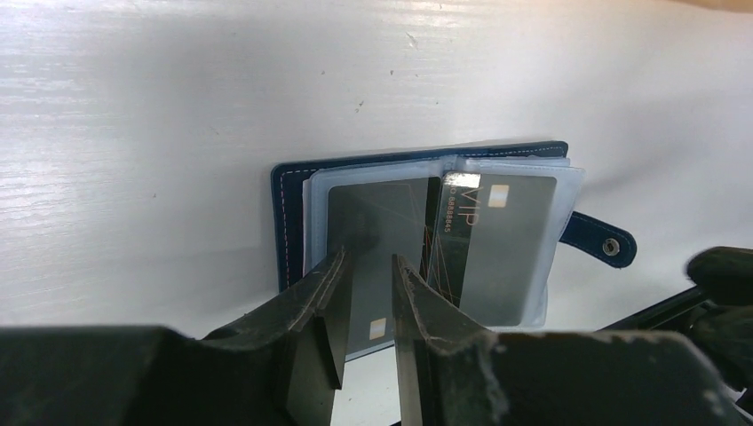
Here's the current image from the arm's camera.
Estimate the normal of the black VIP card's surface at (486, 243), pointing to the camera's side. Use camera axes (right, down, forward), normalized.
x=0.26, y=0.35, z=-0.90
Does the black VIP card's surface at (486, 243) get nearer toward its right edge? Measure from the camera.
No
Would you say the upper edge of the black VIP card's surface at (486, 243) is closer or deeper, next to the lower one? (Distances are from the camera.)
Closer
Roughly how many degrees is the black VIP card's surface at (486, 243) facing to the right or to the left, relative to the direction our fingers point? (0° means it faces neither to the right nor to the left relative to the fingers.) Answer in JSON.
{"direction": "right", "degrees": 19}
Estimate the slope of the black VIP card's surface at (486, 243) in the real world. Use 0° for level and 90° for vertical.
12°
